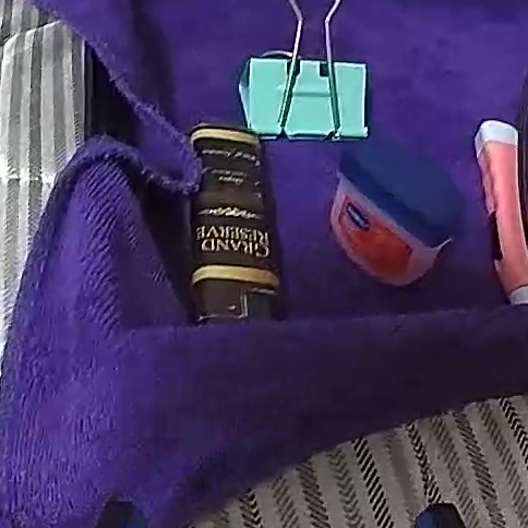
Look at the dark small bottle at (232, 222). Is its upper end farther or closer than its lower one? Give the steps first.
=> Ends: upper (228, 122); lower (236, 321)
Axis, lower to upper (right, down, forward): (-0.06, -0.78, 0.62)
Result: Farther.
